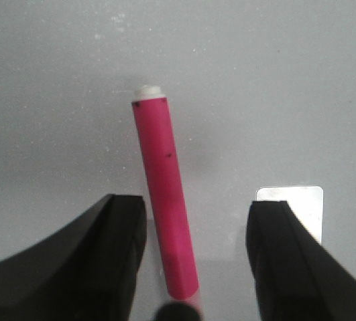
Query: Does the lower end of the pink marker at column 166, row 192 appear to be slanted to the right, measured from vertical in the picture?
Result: Yes.
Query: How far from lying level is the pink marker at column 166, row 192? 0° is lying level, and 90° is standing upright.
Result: 1°.
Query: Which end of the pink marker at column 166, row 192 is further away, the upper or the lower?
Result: Lower.
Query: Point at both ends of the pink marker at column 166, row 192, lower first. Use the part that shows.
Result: column 187, row 309 and column 147, row 86
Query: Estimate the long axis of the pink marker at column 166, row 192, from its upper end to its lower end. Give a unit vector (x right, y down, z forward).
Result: x=0.17, y=0.97, z=0.18
